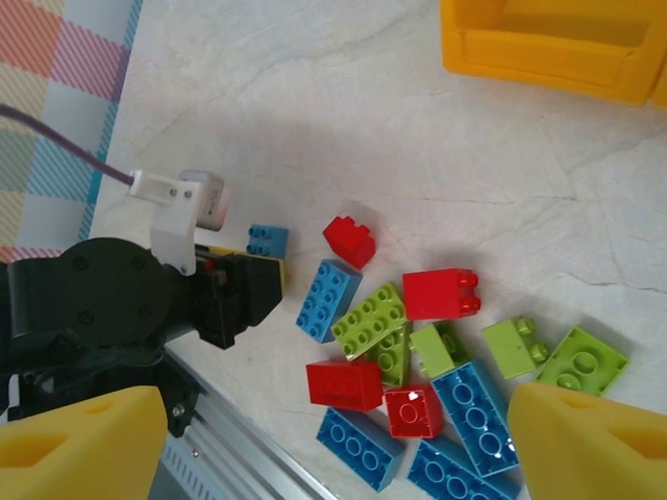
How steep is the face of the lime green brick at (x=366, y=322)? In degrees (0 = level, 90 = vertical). 1°.
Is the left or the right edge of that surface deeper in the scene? The left edge.
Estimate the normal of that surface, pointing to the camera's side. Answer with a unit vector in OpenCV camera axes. (-0.60, -0.08, -0.80)
